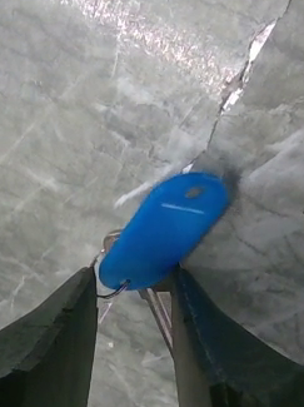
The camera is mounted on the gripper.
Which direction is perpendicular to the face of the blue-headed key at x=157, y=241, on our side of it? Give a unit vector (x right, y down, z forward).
(0.00, 0.64, -0.77)
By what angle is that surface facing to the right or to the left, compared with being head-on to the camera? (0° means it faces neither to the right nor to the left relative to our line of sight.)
1 degree right
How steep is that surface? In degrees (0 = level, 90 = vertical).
28 degrees
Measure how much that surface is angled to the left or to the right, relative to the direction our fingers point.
0 degrees
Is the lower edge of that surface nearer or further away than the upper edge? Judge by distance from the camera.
further away
